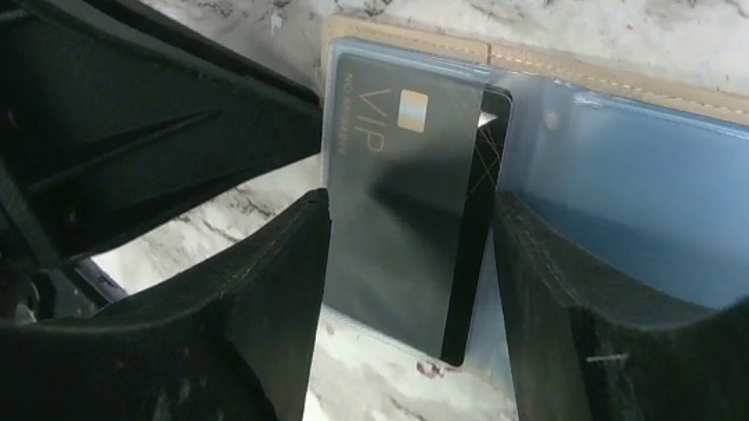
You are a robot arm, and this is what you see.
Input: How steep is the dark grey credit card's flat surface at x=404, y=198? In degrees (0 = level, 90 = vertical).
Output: 4°
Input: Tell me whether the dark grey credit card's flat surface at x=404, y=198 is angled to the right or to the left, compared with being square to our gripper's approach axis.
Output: To the left
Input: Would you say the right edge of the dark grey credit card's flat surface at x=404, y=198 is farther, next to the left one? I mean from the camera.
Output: No
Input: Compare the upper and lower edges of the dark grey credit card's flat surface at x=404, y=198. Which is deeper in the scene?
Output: The lower edge
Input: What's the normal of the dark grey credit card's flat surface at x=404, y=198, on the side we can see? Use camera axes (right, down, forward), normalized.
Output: (-0.54, 0.32, -0.78)
